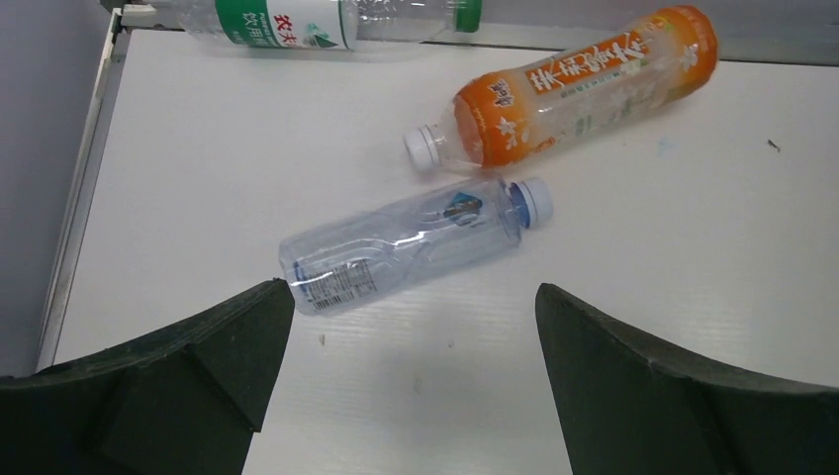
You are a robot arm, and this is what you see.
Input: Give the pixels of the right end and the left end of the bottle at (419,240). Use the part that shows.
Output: (548,190) and (289,289)
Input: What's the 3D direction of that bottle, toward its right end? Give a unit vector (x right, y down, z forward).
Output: x=0.93, y=-0.36, z=0.10
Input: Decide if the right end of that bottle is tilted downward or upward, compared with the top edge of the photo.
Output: Upward.
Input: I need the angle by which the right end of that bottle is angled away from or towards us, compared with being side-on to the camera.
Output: 6° away from us.
